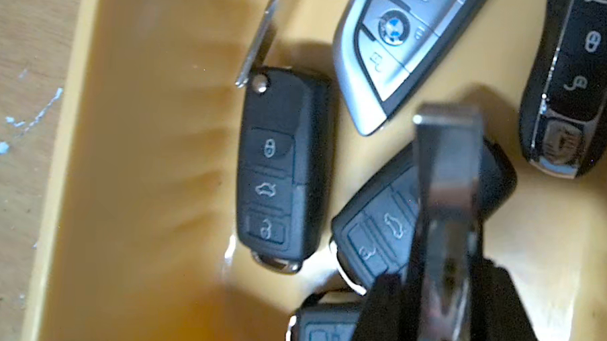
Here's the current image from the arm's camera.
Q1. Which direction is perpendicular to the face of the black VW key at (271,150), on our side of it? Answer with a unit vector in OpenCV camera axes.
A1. [-0.47, 0.22, -0.85]

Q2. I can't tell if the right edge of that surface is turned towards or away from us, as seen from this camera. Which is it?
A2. Towards us

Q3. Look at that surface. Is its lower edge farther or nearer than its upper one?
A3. Farther

